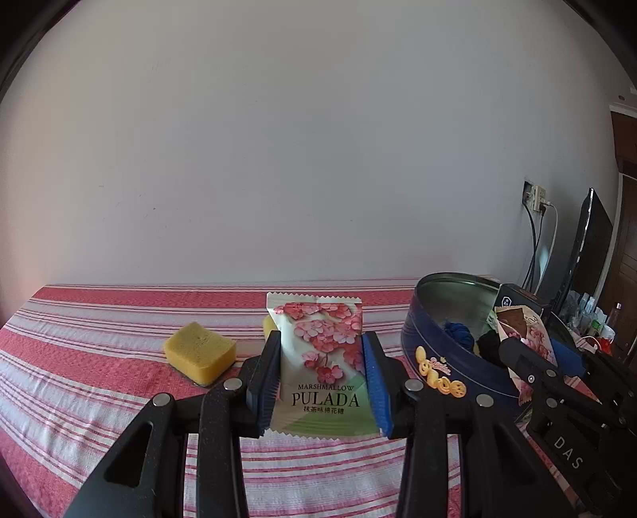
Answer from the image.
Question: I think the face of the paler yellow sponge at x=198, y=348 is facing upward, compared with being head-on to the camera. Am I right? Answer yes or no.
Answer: yes

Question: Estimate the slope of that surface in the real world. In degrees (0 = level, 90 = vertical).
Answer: 1 deg

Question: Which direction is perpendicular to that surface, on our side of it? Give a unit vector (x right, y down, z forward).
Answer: x=0.10, y=-0.94, z=-0.34

